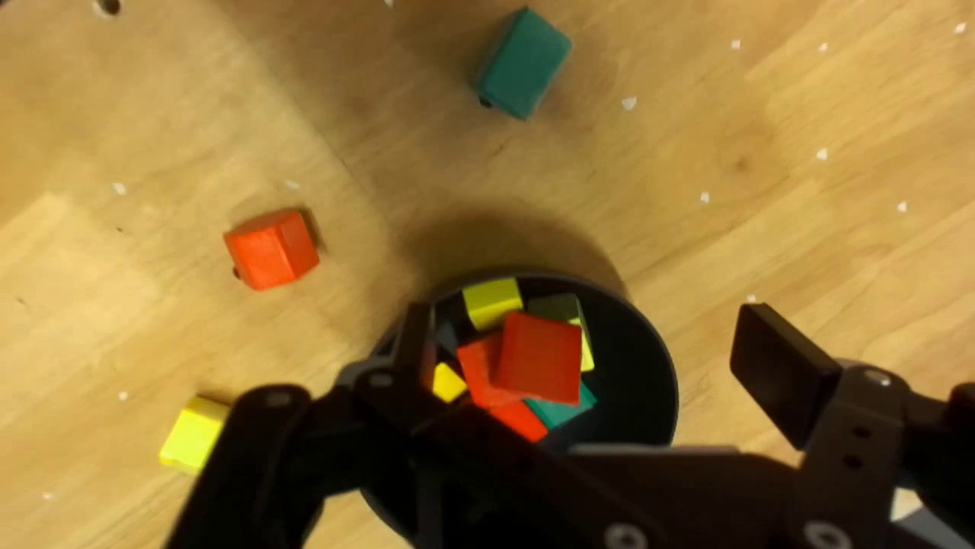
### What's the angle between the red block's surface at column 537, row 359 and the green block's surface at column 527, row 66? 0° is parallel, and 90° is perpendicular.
41°

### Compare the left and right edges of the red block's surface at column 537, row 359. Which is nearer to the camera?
left

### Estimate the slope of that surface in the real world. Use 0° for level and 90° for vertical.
42°

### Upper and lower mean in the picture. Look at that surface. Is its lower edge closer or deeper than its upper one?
closer

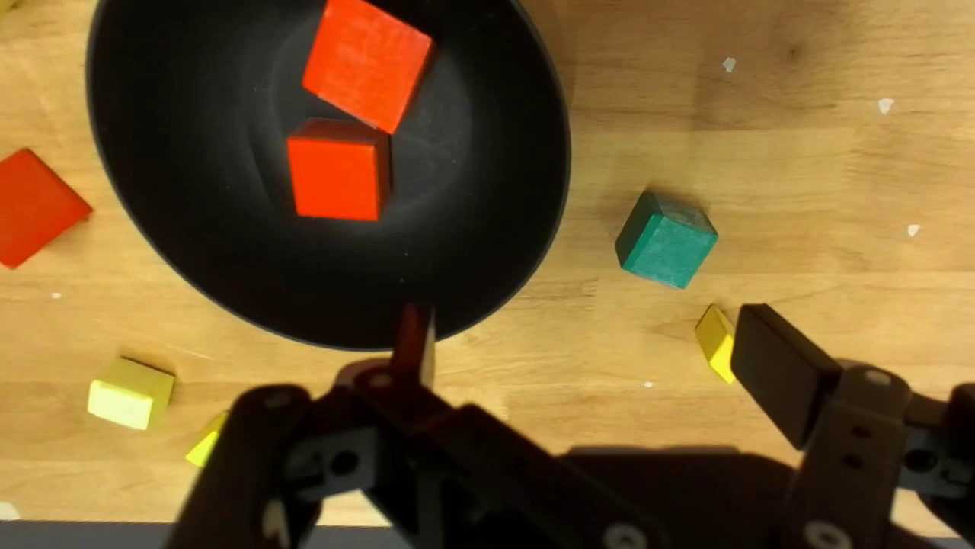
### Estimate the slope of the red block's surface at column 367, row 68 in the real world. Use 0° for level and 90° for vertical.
3°

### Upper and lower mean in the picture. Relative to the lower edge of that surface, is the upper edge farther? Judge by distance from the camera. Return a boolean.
false

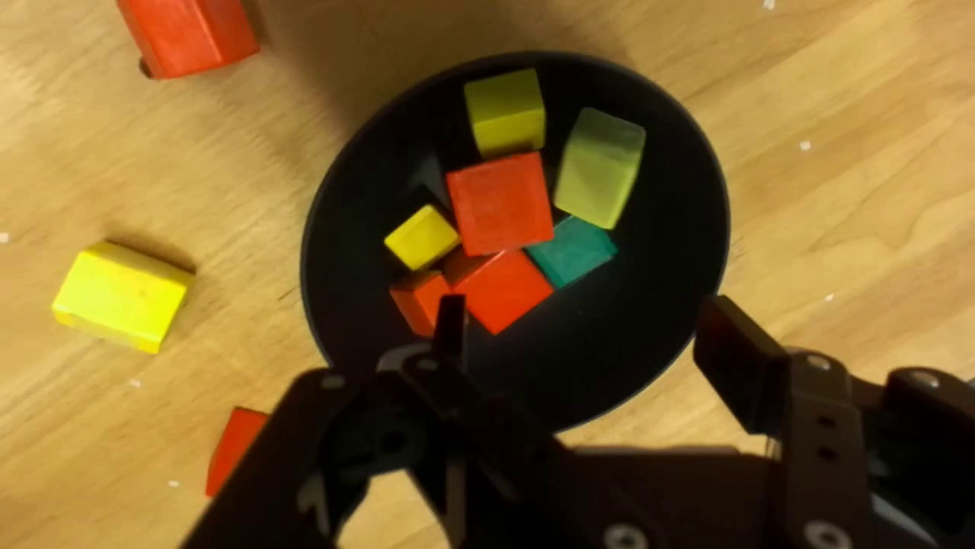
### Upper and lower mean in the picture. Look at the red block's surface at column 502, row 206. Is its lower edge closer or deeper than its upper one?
deeper

